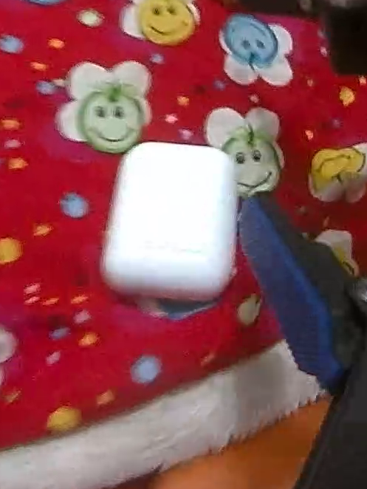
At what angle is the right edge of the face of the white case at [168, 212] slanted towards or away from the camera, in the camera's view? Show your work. Normal (right, down, forward): [0.13, -0.28, -0.95]
Result: Away by 6°.
